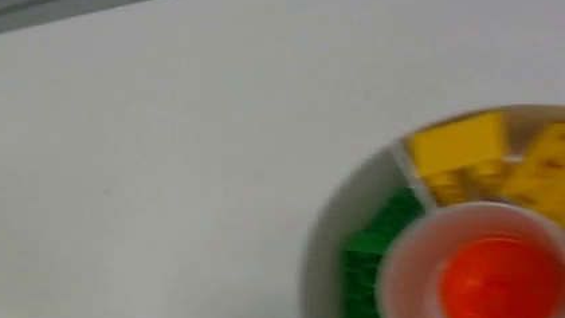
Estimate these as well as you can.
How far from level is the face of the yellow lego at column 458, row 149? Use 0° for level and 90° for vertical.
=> 1 degree
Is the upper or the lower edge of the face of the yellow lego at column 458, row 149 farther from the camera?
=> upper
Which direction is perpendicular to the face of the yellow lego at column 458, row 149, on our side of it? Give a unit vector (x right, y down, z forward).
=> x=-0.39, y=-0.27, z=-0.88
